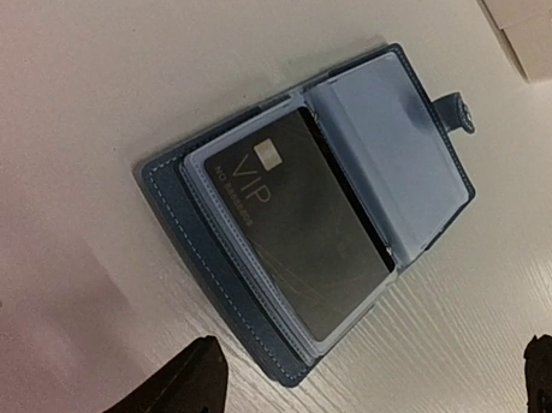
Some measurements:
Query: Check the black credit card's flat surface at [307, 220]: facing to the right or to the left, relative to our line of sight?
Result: To the right
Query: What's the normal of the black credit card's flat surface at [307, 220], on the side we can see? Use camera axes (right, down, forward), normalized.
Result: [0.48, -0.11, -0.87]
